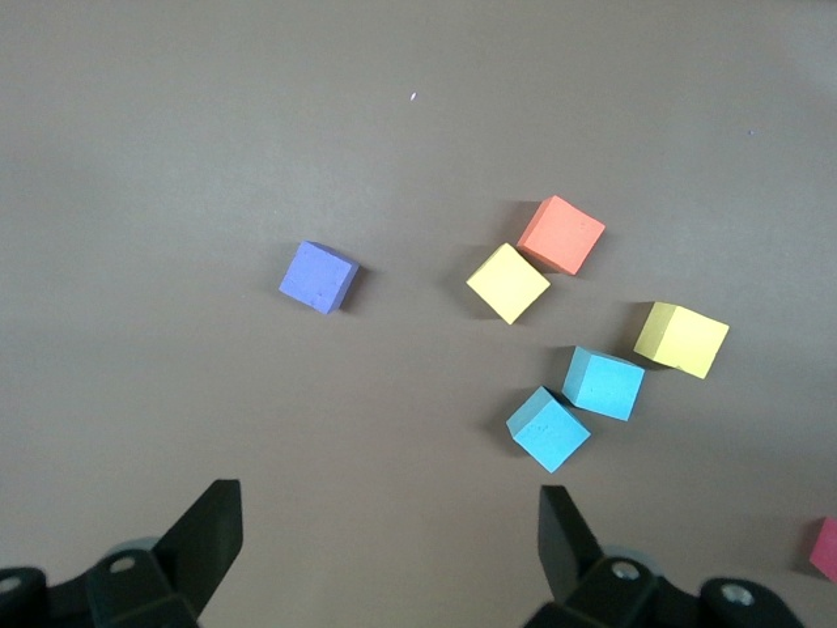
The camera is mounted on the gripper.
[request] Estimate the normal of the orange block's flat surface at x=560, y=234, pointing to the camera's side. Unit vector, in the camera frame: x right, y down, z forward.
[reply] x=-0.05, y=0.11, z=-0.99
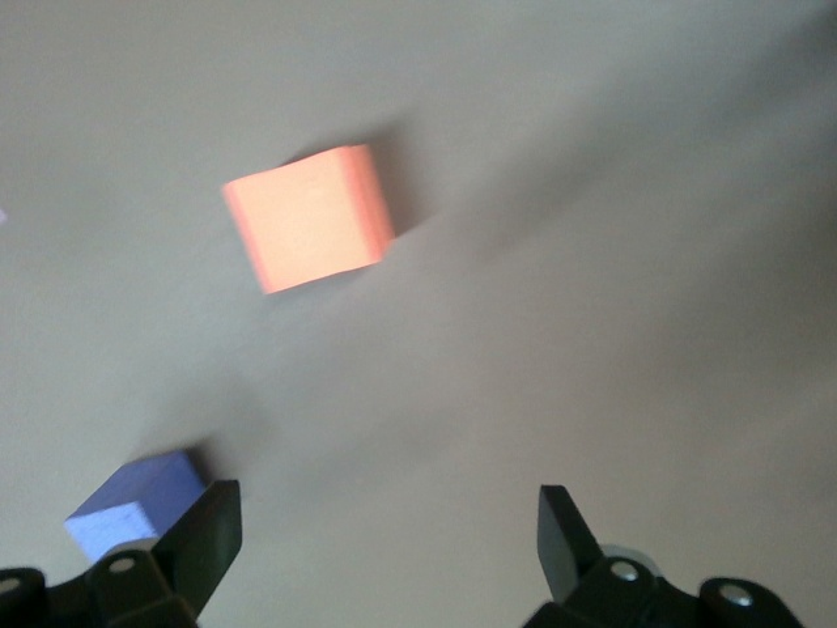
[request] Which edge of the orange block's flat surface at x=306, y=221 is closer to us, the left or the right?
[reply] The right edge
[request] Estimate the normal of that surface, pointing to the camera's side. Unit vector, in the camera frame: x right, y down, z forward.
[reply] x=-0.09, y=0.33, z=-0.94
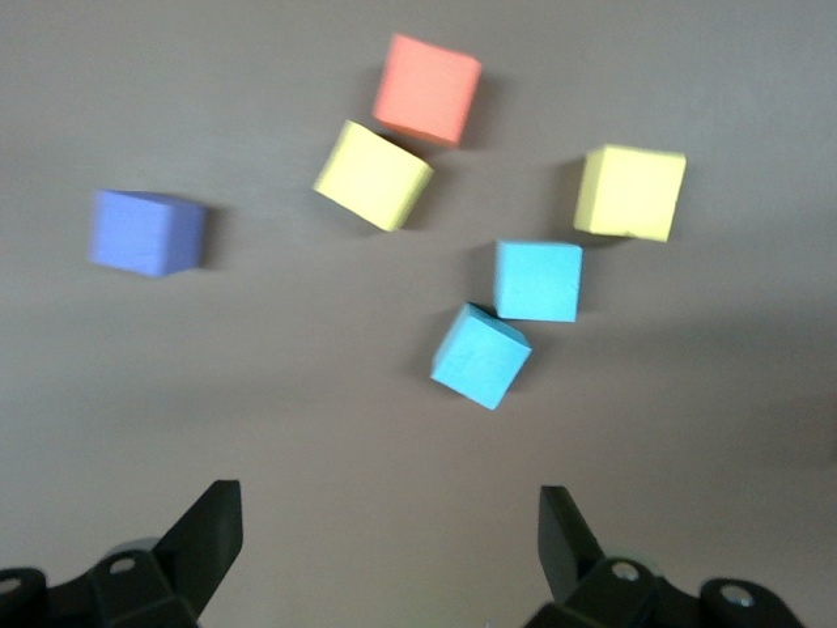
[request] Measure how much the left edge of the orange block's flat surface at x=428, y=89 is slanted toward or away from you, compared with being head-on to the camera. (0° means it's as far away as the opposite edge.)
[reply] 3 degrees away from me
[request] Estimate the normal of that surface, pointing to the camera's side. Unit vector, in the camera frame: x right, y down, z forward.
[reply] x=-0.07, y=0.21, z=-0.98
